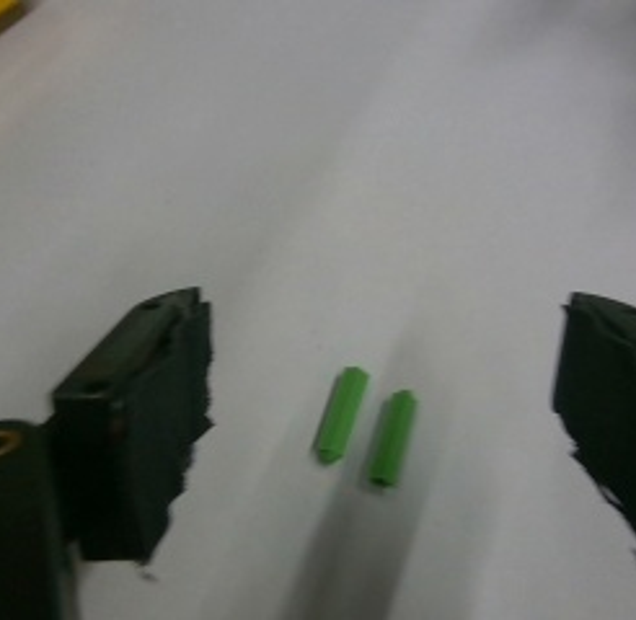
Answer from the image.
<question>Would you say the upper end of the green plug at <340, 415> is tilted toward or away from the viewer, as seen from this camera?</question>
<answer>away</answer>
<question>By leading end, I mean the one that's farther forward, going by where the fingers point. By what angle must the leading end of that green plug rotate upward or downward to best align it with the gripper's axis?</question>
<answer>turn it 38 deg down</answer>
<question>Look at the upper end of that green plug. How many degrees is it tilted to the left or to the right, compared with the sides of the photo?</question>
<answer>19 deg right</answer>
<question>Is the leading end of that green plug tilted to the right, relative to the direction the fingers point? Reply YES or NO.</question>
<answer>YES</answer>
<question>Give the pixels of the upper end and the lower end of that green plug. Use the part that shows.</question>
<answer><357, 367> and <324, 463></answer>
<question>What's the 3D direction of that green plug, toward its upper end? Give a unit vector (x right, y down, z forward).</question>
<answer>(0.32, -0.78, 0.53)</answer>
